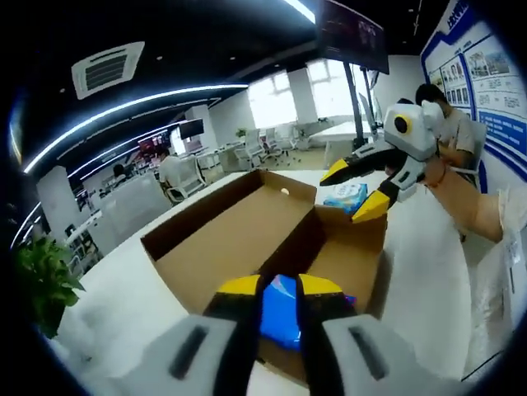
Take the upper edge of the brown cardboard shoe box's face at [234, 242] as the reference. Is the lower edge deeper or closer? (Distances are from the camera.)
Closer
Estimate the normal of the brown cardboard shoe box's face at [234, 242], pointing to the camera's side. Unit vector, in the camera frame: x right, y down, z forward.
[0.01, -0.81, -0.59]
